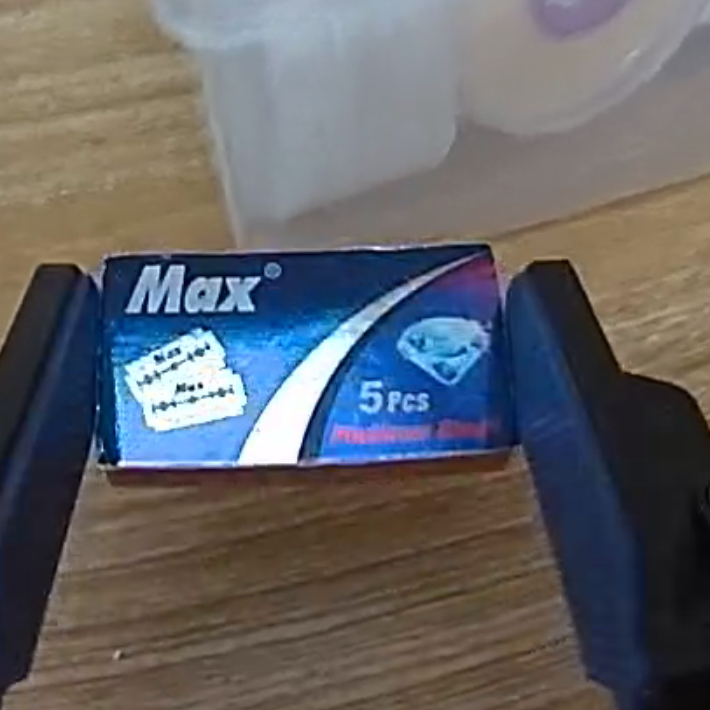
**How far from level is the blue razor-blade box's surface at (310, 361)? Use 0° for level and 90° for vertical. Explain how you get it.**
Normal (right, down, forward): (0.05, -0.29, -0.96)
Up: (0.03, -0.45, -0.89)
Result: 10 degrees

